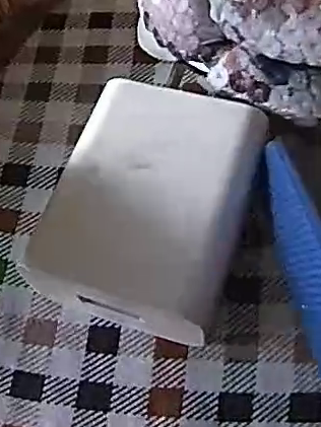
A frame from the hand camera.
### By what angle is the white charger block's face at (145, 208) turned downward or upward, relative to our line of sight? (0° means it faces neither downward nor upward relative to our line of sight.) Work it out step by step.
Normal (right, down, forward): (-0.12, -0.40, -0.91)
Result: Upward by 24 degrees.

